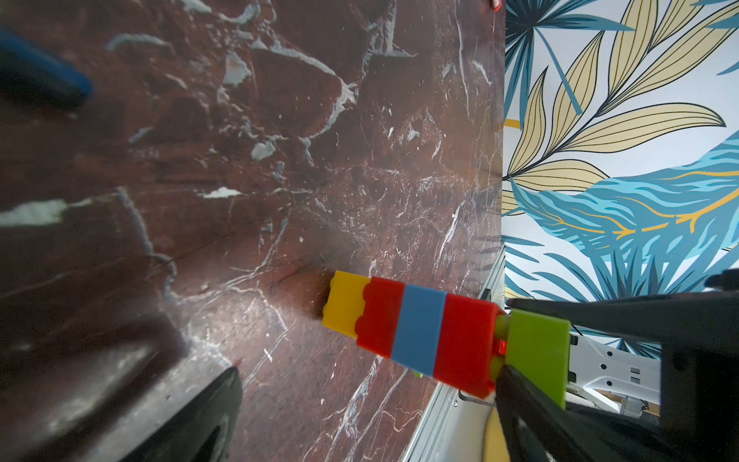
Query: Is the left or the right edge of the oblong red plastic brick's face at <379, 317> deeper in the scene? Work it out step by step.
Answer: Normal (right, down, forward): (-0.59, -0.35, -0.73)
Result: Left
